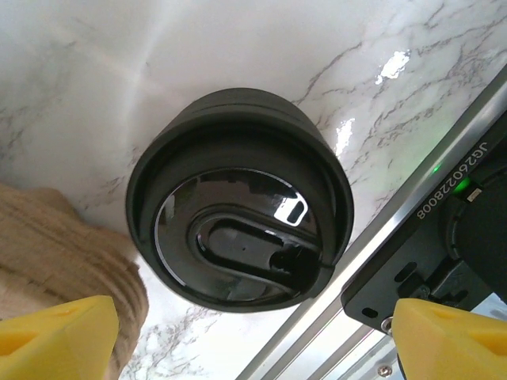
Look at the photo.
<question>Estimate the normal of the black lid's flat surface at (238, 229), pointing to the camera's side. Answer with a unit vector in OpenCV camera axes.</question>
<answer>(-0.06, 0.41, -0.91)</answer>
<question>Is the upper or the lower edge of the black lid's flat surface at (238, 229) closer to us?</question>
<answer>Upper</answer>
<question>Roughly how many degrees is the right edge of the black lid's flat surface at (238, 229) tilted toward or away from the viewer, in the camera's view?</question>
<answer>7° toward</answer>
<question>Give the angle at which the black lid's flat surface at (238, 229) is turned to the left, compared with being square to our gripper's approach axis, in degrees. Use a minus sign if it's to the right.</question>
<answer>3</answer>
